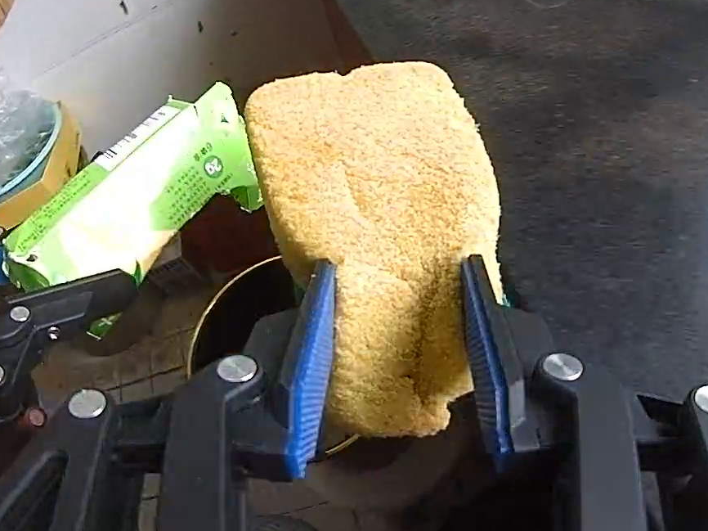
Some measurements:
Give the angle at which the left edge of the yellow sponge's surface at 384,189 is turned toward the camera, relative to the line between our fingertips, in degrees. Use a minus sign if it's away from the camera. 3
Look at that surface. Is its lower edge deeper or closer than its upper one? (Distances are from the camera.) closer
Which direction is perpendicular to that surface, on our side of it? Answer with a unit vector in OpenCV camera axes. (-0.02, -0.29, -0.96)
